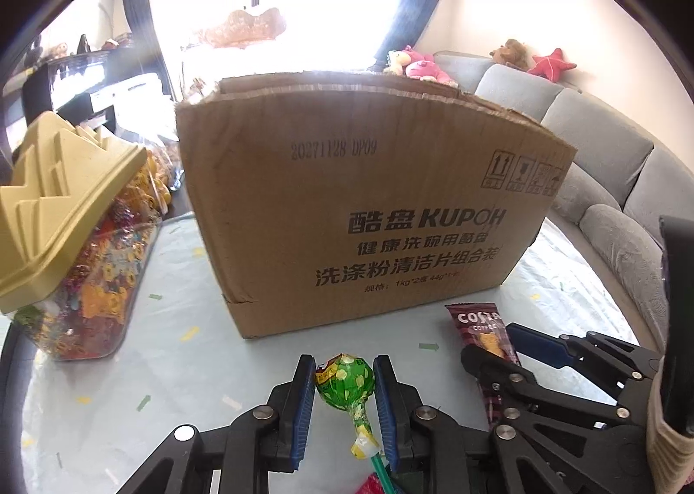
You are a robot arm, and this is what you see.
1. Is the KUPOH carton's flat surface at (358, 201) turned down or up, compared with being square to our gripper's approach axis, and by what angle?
Down by 38 degrees
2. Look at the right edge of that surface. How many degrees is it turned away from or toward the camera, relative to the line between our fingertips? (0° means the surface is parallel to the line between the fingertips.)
Away from the camera by 15 degrees
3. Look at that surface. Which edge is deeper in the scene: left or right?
The right edge
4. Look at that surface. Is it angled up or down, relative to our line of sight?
Down
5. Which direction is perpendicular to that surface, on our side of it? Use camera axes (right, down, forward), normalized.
x=0.28, y=0.66, z=-0.70
